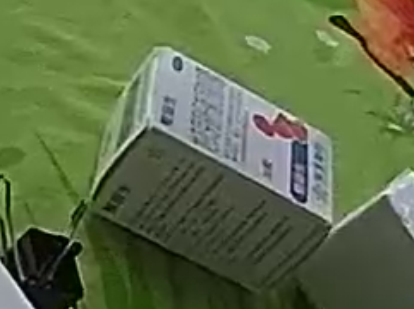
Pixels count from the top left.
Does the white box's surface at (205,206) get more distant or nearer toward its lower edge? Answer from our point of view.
More distant.

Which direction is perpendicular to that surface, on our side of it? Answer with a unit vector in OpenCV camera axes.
[-0.05, 0.64, -0.76]

